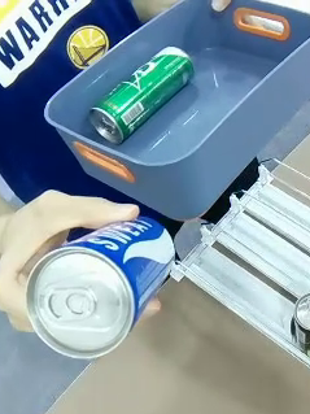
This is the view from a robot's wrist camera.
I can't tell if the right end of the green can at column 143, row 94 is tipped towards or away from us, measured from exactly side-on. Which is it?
away from us
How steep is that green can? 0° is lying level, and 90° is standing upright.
3°
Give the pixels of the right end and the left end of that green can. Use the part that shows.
column 189, row 56 and column 98, row 133
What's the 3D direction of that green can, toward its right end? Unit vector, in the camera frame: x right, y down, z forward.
x=0.66, y=-0.69, z=0.30
